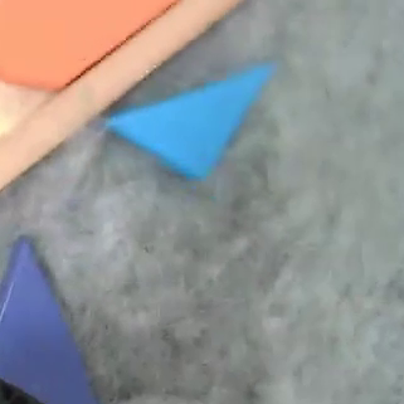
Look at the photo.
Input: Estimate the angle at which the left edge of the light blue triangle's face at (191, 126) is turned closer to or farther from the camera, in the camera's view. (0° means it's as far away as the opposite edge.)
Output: Closer by 30°.
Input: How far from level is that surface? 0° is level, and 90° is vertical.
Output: 2°.
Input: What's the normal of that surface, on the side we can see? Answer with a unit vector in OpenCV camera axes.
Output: (0.52, 0.12, -0.85)
